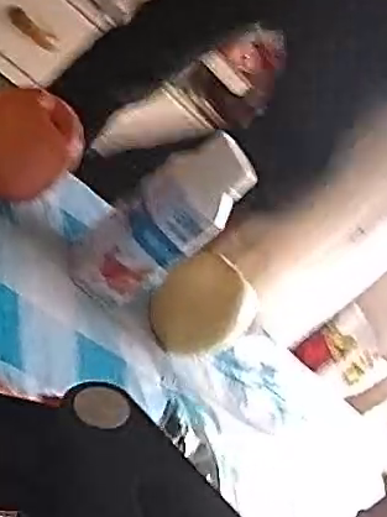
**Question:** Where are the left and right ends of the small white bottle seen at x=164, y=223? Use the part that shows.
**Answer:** x=81, y=291 and x=242, y=151

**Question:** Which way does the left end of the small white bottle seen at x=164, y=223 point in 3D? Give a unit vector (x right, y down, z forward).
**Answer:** [-0.78, 0.59, 0.19]

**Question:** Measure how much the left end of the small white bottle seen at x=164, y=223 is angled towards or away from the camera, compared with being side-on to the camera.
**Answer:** away by 12°

